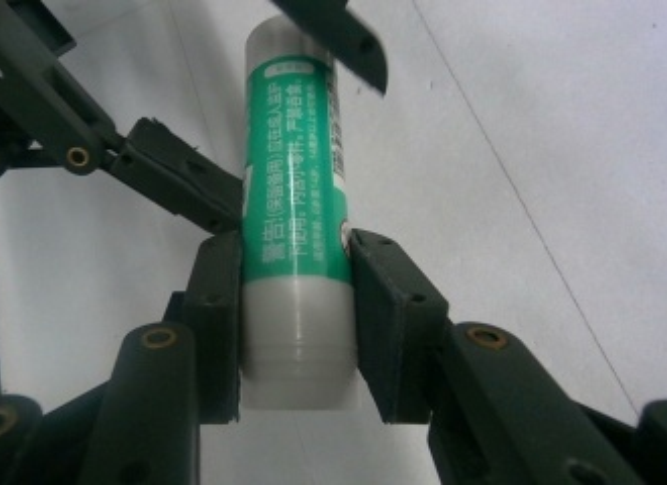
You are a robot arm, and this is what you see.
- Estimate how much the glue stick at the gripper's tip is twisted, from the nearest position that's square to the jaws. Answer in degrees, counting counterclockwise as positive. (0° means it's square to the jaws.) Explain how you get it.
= Ends: upper (283,16); lower (302,408)
Axis, lower to upper (right, down, forward): x=-0.07, y=-0.95, z=0.31
Fingers: x=-0.17, y=-0.31, z=0.94
Result: 1
